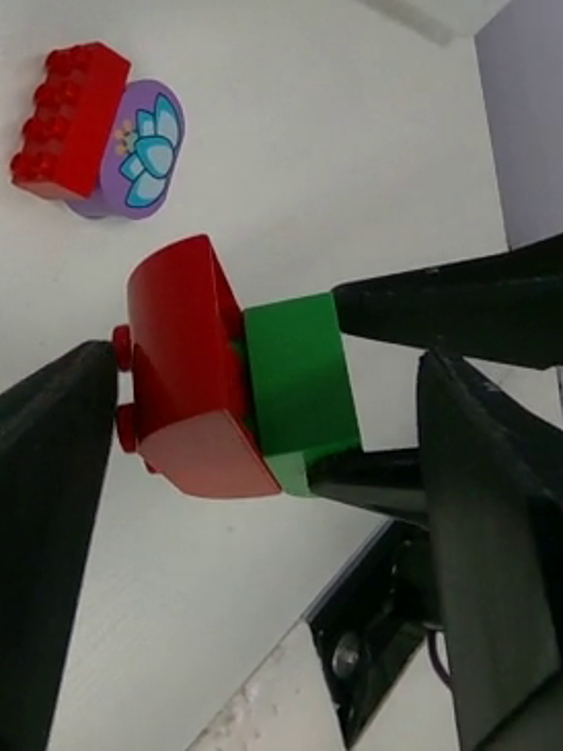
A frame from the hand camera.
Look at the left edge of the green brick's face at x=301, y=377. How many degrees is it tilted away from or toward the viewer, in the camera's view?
Away by 3 degrees.
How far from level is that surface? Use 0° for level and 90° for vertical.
60 degrees.
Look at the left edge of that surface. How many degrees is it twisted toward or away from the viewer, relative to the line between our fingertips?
Away by 4 degrees.
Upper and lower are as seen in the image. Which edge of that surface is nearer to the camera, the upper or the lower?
Lower.
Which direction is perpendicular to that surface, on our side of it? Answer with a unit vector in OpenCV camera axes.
(-0.08, -0.32, -0.95)
